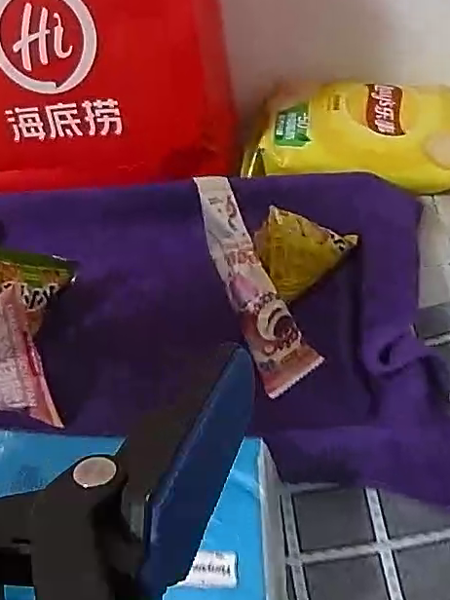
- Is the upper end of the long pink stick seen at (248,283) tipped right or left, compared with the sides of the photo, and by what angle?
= Left by 24 degrees.
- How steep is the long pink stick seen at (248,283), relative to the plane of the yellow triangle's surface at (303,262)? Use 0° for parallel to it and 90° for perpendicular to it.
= 26 degrees.
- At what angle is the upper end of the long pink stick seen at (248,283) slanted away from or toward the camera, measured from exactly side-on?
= Toward by 3 degrees.
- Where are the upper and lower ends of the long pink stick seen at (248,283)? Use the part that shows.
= (203,177) and (298,387)
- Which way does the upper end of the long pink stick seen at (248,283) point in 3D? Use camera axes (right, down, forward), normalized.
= x=-0.41, y=-0.91, z=-0.05
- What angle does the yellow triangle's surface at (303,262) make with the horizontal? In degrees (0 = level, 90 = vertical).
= 73 degrees.
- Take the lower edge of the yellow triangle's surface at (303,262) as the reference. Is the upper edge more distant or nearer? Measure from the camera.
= Nearer.
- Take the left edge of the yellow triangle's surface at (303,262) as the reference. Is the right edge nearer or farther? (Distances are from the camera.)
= Farther.
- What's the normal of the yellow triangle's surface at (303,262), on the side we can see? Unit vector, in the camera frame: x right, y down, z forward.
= x=0.61, y=0.24, z=-0.76
